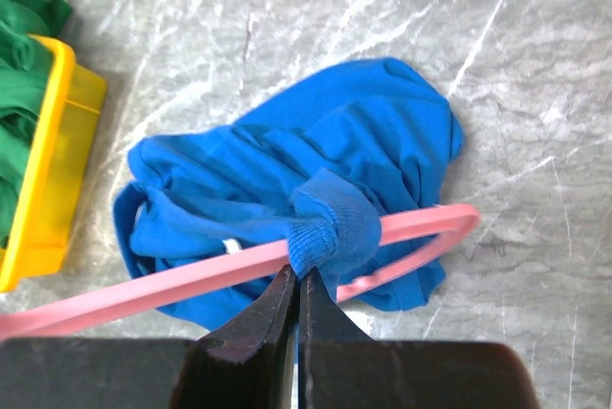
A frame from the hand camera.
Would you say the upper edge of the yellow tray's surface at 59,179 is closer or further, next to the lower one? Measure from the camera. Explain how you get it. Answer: Normal (right, down, forward): (0.95, 0.29, -0.15)
Result: closer
